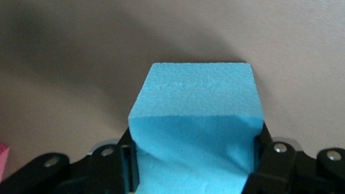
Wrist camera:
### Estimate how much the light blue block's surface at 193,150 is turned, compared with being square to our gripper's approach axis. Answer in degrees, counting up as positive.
0

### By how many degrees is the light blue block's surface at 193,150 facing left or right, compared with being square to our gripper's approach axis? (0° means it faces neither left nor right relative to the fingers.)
2° right

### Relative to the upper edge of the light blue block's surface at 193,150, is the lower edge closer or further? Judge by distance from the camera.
further

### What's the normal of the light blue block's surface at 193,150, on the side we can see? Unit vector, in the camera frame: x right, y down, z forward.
[-0.10, 0.38, -0.92]

